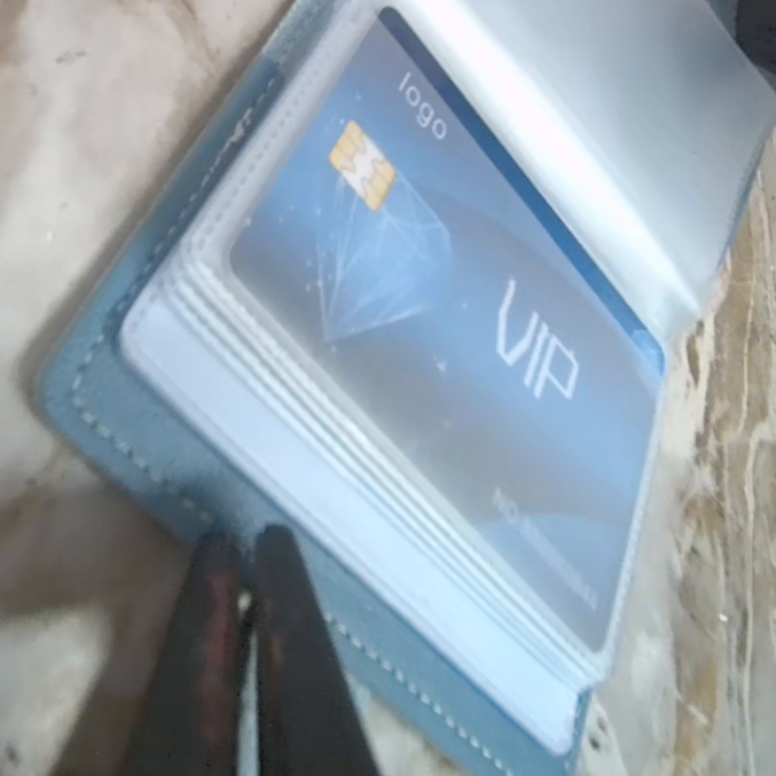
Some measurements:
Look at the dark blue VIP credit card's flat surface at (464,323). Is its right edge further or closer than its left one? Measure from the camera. further
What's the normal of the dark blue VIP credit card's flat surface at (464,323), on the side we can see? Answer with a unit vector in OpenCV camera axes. [0.68, -0.03, -0.73]
